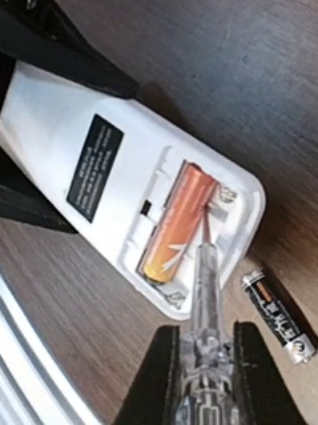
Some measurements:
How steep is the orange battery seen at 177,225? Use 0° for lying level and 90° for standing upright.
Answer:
12°
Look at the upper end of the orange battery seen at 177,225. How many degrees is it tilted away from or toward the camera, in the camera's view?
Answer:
26° toward
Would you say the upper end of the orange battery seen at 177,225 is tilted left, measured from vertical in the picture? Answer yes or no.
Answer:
no
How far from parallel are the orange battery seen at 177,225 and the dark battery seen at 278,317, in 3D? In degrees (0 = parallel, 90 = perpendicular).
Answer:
70°
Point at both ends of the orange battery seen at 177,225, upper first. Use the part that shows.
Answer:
203,168 and 152,281
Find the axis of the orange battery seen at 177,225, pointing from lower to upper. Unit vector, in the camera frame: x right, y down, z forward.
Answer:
(0.36, -0.84, -0.41)
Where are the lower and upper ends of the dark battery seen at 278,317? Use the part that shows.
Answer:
308,360 and 248,273
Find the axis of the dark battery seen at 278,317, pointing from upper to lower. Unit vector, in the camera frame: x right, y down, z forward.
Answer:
(0.47, 0.79, -0.38)
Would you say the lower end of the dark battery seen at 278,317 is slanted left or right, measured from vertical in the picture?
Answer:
right
